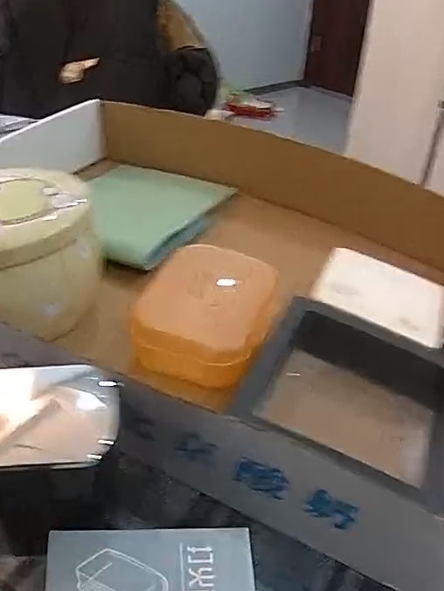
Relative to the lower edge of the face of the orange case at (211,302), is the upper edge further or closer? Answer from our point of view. further
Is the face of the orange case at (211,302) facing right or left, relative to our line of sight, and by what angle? 9° right
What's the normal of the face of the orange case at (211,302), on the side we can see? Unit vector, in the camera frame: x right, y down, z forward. (0.11, -0.79, -0.60)
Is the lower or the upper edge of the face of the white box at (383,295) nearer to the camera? the lower edge
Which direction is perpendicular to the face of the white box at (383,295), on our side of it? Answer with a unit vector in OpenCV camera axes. (0.08, -0.78, -0.62)
